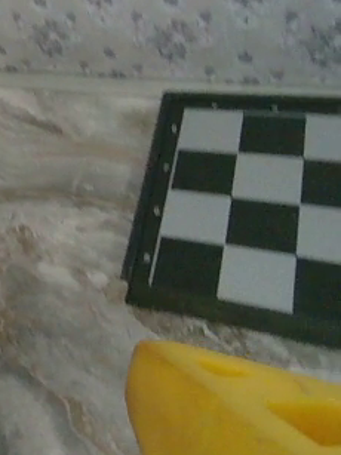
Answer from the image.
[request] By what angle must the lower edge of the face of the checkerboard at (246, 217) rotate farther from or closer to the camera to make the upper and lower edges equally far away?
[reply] turn it 32 deg farther from the camera
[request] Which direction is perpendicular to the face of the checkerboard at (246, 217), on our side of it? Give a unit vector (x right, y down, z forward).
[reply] [-0.03, -0.51, -0.86]
